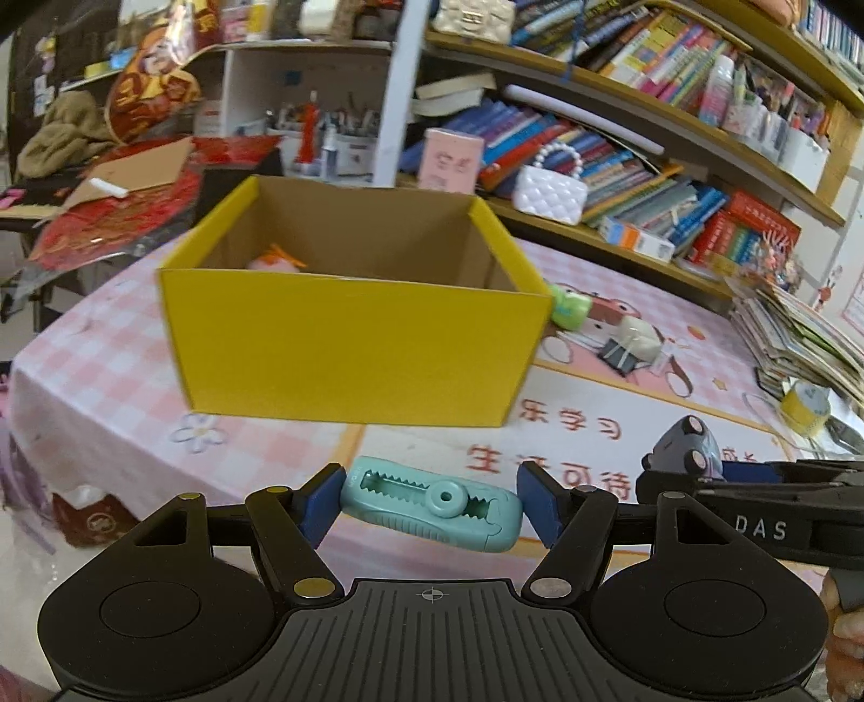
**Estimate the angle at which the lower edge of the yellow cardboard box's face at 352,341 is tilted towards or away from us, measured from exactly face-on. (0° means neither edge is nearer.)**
38 degrees away from us

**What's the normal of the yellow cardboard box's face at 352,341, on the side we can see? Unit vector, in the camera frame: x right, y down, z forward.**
(0.12, 0.63, -0.77)

